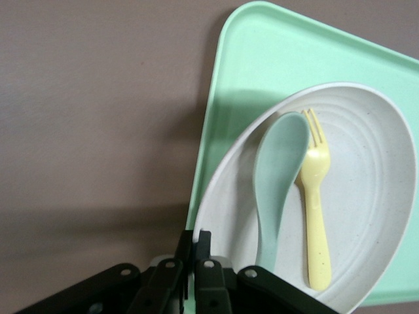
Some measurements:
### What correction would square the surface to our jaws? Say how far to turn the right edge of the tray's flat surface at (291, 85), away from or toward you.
Turn it toward me by 19 degrees.

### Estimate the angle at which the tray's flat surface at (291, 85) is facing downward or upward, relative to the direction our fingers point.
Down by 7 degrees.

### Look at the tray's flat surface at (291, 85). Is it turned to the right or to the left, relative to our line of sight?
Right.

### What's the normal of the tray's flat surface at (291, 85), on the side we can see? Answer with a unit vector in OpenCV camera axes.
x=0.31, y=0.18, z=-0.93

